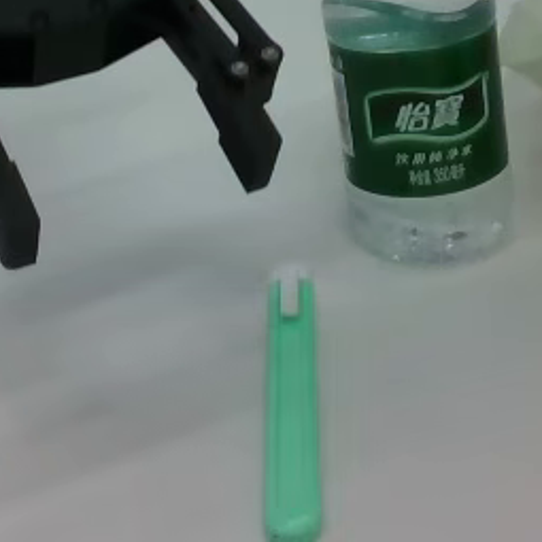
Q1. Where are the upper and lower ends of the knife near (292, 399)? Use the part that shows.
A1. (289, 266) and (295, 540)

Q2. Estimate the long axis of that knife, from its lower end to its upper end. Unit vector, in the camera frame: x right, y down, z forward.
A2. x=0.00, y=-0.53, z=0.85

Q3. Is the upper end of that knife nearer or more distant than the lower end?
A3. more distant

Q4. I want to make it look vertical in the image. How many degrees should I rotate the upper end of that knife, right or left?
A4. turn it right by 1 degree

